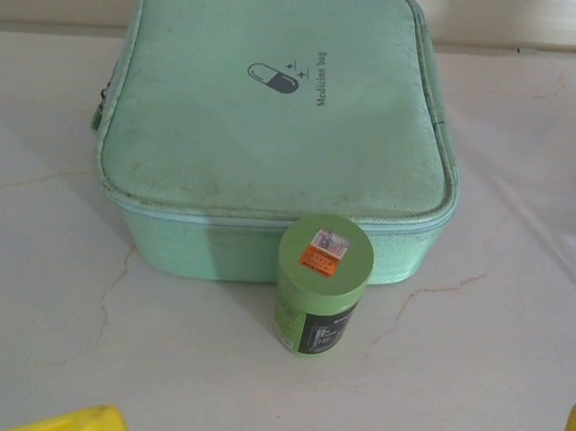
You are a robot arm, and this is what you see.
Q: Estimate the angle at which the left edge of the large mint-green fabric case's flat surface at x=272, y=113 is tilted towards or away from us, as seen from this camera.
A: 3° towards us
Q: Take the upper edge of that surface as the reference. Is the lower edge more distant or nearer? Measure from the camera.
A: Nearer
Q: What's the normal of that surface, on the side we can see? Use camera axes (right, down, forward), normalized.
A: [0.05, -0.56, -0.82]
